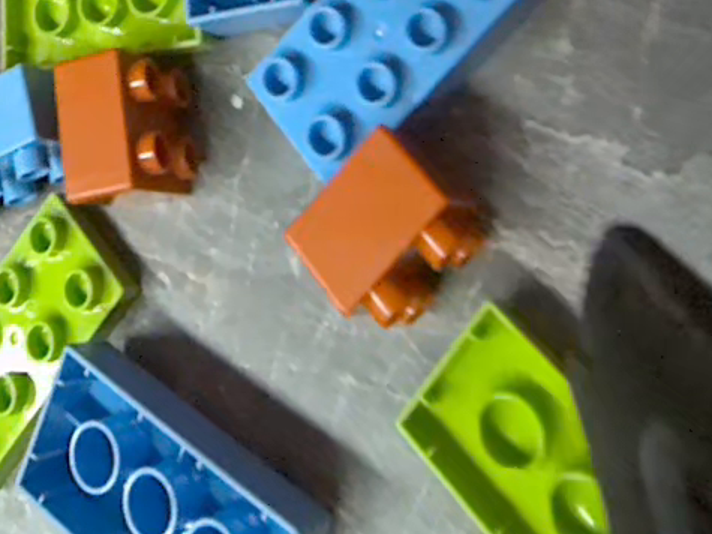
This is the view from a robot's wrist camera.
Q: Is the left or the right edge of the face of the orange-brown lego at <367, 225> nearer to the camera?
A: The right edge
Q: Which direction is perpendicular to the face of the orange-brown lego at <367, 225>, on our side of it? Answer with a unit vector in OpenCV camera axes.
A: (-0.33, -0.01, -0.94)
